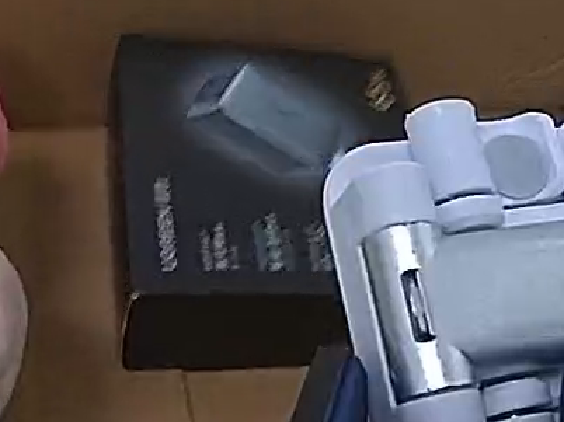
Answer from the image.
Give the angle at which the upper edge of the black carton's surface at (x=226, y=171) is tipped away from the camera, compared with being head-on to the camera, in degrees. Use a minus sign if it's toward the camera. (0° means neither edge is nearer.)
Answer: 38
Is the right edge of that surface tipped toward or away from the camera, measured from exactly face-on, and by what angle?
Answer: 15 degrees away
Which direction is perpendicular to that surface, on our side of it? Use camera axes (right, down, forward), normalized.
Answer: x=0.25, y=-0.57, z=-0.78
